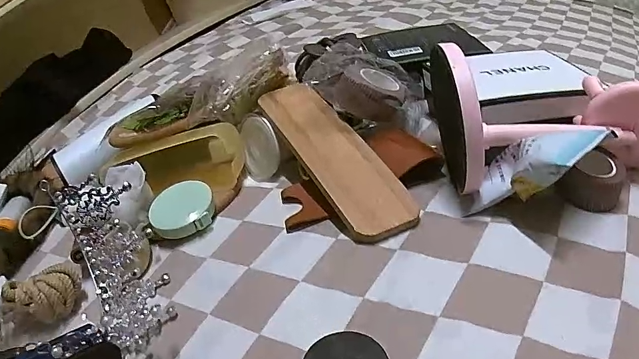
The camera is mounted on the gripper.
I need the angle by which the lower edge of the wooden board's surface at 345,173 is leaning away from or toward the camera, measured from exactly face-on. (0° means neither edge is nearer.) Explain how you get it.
Normal (right, down, forward): [-0.11, -0.68, -0.73]
Result: 44 deg toward the camera
